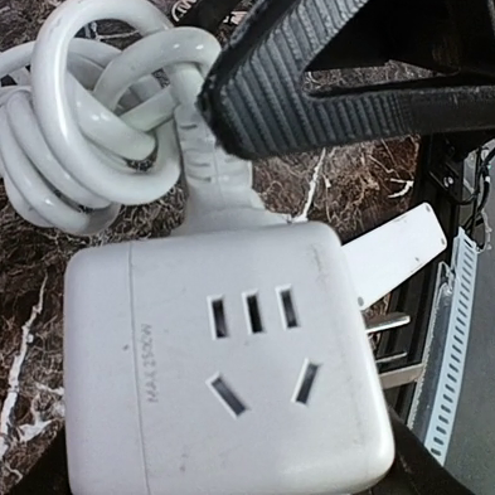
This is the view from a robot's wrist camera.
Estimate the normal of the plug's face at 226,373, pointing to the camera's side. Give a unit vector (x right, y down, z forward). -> [0.05, -0.46, -0.88]
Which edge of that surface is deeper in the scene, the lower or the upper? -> the upper edge
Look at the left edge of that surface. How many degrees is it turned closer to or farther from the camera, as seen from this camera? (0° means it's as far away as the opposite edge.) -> 0 degrees
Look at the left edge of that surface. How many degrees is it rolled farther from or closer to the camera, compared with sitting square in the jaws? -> 3 degrees closer to the camera
